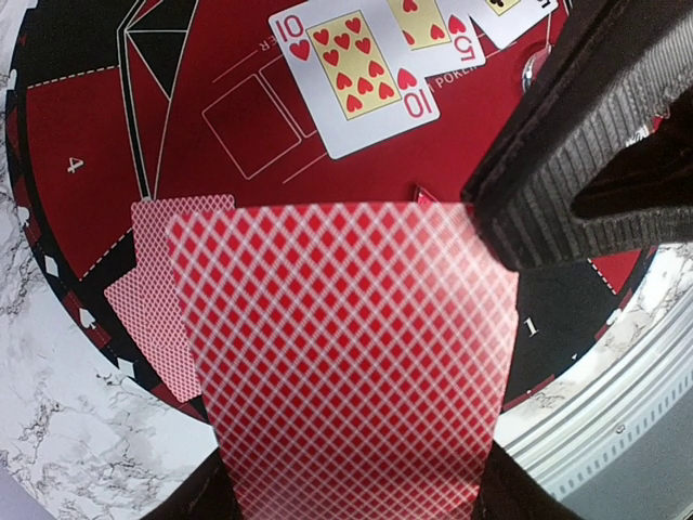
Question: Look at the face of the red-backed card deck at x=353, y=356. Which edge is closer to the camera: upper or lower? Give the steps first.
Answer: Normal (right, down, forward): [0.00, 0.25, -0.97]
Result: the upper edge

